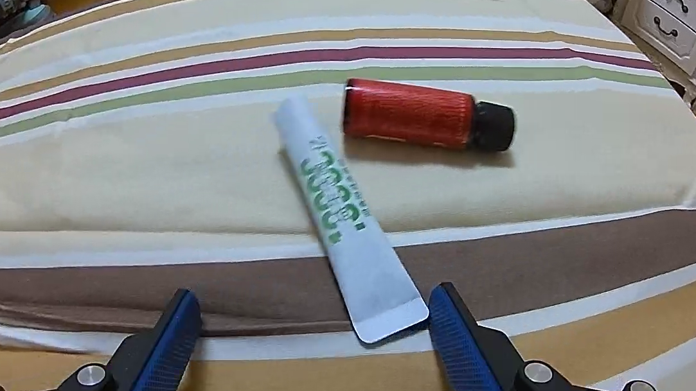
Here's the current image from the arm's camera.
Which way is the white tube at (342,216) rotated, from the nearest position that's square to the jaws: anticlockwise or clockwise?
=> anticlockwise
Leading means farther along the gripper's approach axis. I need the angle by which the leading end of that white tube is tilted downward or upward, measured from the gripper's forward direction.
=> up by 44°
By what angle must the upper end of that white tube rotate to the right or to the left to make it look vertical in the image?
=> turn it right by 26°
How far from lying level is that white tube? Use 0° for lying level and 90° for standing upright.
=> 6°
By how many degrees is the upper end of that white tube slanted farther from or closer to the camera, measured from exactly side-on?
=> farther by 27°
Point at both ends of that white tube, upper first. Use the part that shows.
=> (285,100) and (397,332)
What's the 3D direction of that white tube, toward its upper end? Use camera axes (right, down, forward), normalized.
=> [-0.40, -0.80, 0.44]
